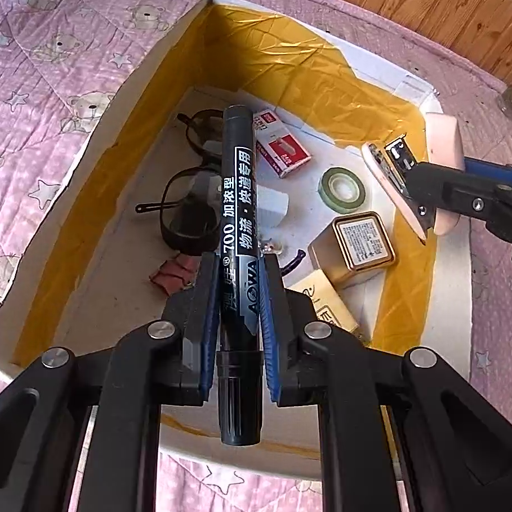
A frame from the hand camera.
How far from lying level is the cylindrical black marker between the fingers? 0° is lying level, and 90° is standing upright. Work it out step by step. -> Ends: lower (239, 445); upper (237, 105)
Axis, upper to lower (right, down, forward): [0.03, 0.95, -0.30]
Up: [0.28, -0.35, -0.90]
Result: 3 degrees.
